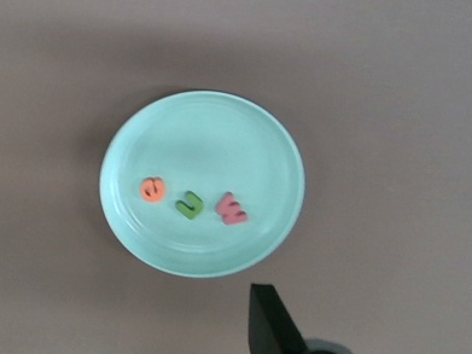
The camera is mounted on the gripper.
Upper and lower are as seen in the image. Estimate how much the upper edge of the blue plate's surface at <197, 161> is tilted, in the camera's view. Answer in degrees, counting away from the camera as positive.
-21
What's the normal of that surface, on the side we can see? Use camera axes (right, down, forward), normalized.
[0.11, 0.39, -0.91]
